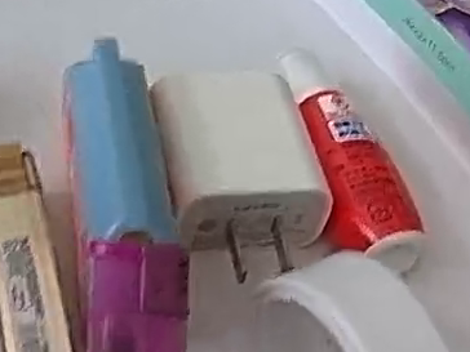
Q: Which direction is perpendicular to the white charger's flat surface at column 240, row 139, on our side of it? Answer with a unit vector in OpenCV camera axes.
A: x=0.21, y=-0.62, z=-0.76
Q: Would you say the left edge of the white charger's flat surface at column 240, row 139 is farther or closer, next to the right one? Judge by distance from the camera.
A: Closer.
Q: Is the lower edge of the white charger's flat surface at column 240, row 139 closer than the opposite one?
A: Yes.
